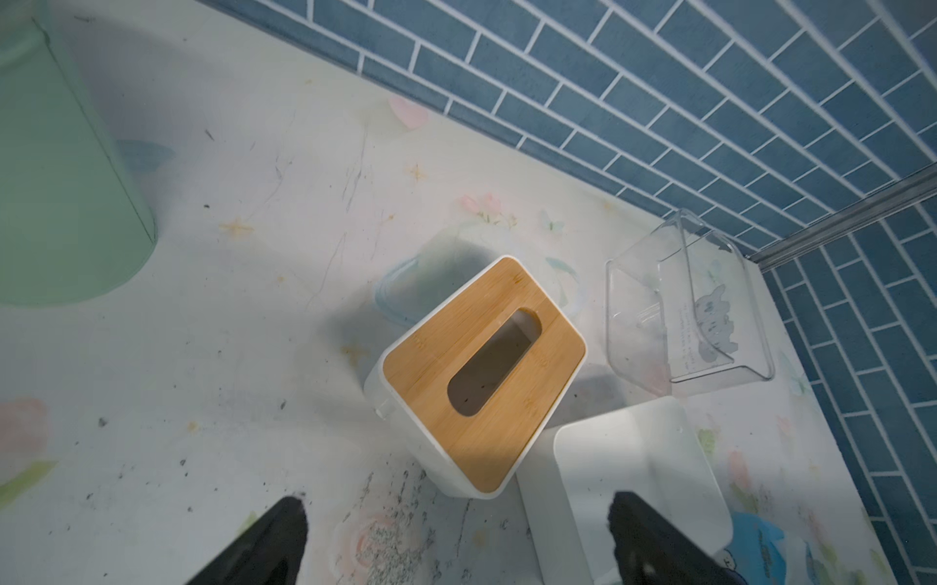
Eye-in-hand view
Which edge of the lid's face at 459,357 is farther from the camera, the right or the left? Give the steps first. Normal (right, down, forward): x=0.43, y=-0.44, z=-0.79
Result: Right.
